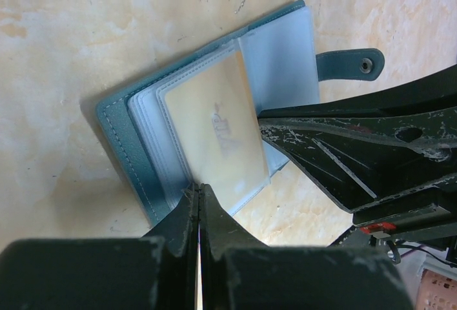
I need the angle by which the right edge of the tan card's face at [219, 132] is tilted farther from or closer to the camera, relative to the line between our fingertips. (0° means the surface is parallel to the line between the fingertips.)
38° farther

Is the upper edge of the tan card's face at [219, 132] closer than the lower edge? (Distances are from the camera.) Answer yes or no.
Yes

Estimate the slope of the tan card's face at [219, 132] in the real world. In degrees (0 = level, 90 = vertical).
2°

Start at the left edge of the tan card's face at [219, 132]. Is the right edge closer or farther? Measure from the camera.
Farther

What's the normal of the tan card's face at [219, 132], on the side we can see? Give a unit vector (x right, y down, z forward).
[0.69, 0.21, -0.70]

